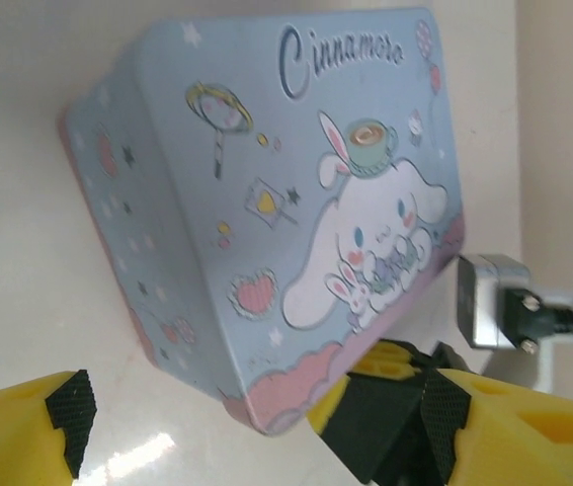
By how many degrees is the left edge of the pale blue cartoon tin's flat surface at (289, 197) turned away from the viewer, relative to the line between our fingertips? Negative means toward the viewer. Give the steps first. Normal (right, down, forward): [0.71, 0.03, -0.70]
Line between the fingertips: [1.00, -0.01, 0.07]
Result: -41
